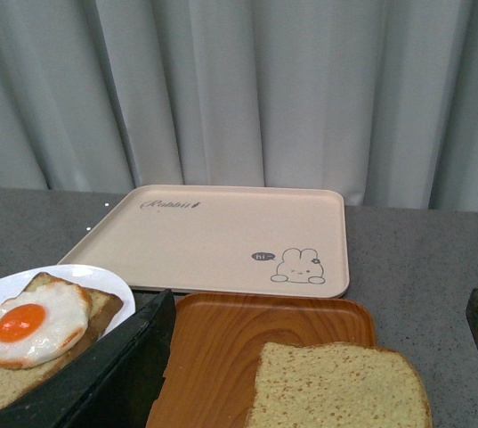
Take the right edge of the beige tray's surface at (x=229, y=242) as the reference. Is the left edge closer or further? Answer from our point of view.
further
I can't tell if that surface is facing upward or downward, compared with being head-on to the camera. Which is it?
upward
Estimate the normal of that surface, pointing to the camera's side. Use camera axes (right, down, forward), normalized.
x=-0.08, y=-0.85, z=-0.52
